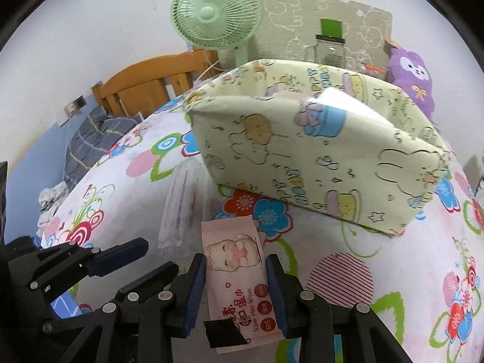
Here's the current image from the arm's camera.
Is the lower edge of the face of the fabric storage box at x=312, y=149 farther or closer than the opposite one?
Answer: farther
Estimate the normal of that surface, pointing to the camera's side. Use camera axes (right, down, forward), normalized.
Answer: (-0.40, 0.71, -0.58)
